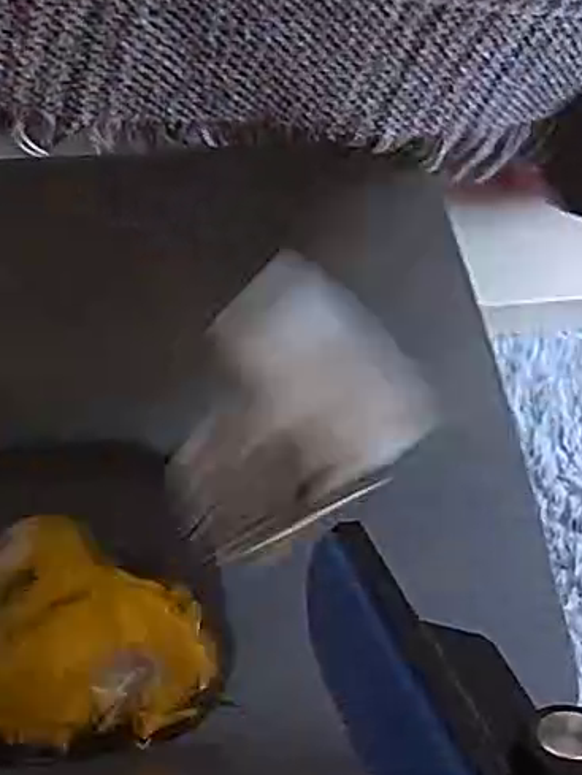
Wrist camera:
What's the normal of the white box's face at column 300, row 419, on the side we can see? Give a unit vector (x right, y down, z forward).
(0.34, -0.33, -0.88)
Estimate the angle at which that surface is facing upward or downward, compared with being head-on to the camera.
Up by 19 degrees.
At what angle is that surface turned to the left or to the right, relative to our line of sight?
Right by 21 degrees.
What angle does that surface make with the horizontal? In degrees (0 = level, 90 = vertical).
1 degree.
